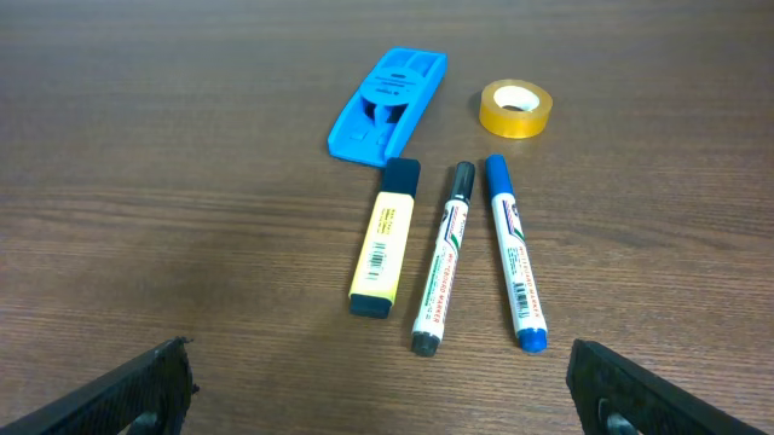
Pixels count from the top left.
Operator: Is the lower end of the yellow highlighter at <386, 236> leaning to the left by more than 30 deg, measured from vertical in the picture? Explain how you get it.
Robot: Ends: lower <367, 317>; upper <405, 157>
Result: No
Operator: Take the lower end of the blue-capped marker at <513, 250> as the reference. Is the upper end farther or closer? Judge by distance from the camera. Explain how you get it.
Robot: Ends: upper <493, 155>; lower <534, 352>
Axis, lower to upper (right, down, forward): x=0.03, y=-0.78, z=0.63
Result: Farther
